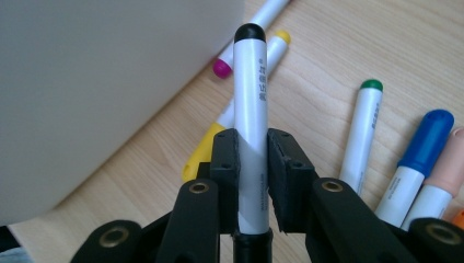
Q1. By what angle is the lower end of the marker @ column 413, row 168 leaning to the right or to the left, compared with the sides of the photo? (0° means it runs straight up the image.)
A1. 27 deg left

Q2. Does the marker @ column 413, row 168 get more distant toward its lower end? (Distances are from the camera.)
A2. no

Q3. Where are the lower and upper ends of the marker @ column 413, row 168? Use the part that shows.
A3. column 386, row 221 and column 443, row 110

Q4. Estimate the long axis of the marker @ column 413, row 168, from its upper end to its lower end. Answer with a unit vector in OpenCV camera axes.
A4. x=-0.53, y=0.84, z=-0.11

